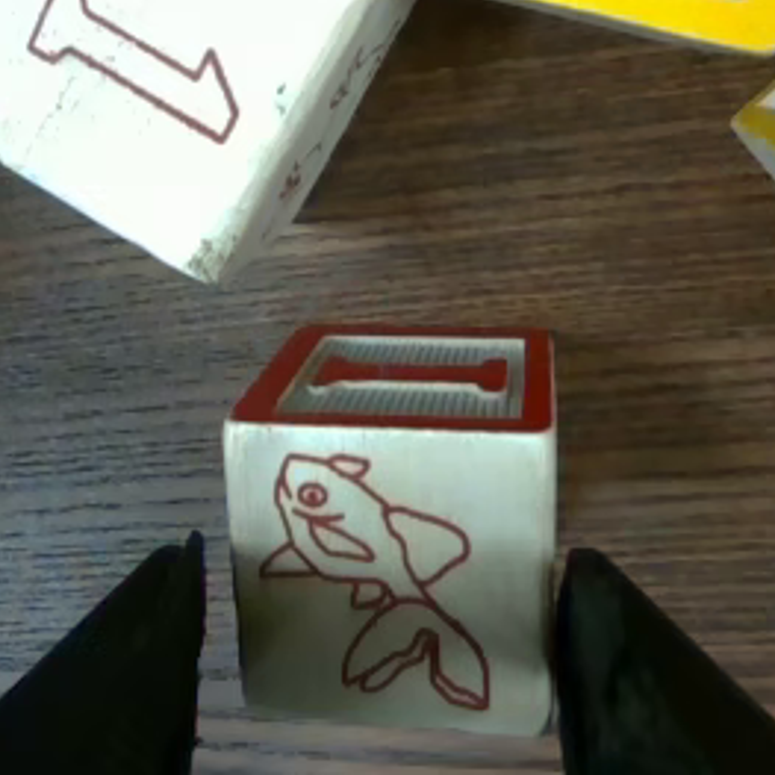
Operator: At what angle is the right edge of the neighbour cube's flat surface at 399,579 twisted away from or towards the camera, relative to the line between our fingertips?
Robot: Towards by 8°
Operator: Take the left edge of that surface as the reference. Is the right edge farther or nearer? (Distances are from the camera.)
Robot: Nearer
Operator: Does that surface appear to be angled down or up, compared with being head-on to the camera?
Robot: Down
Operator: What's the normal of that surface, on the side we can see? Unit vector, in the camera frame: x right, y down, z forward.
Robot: [-0.14, 0.35, -0.93]
